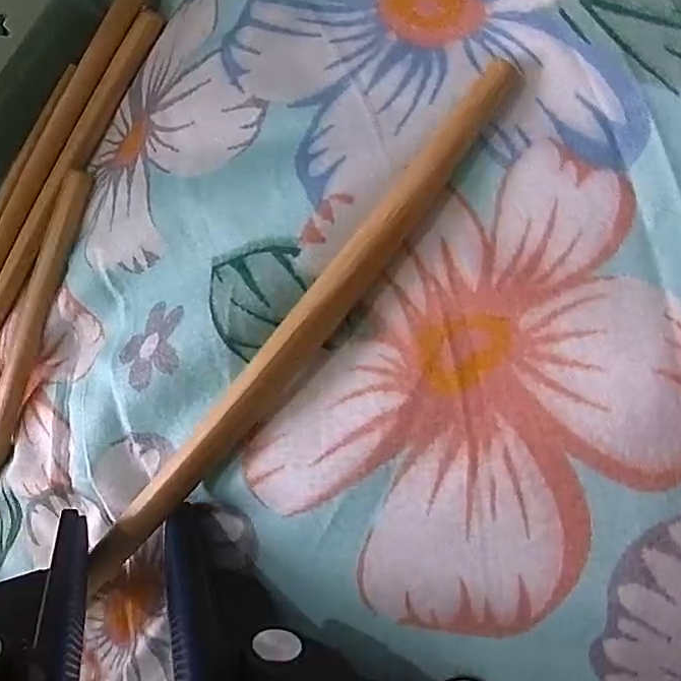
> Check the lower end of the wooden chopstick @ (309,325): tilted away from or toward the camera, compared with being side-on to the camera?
away from the camera
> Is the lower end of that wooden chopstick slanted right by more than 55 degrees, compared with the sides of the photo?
no
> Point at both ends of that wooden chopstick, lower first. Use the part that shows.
(87,579) and (509,61)
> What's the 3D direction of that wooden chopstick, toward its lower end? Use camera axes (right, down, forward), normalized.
(-0.63, 0.73, 0.26)
